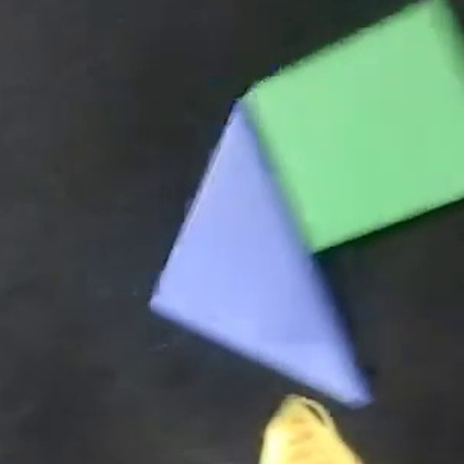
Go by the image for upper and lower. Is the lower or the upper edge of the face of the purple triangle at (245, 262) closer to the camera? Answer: Upper.
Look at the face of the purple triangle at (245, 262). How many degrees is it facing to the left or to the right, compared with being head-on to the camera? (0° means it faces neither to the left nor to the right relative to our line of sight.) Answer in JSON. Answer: {"direction": "left", "degrees": 5}
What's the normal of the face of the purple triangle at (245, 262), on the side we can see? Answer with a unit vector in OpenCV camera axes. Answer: [-0.10, 0.14, -0.99]
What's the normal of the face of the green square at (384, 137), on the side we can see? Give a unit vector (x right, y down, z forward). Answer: [-0.07, 0.10, -0.99]
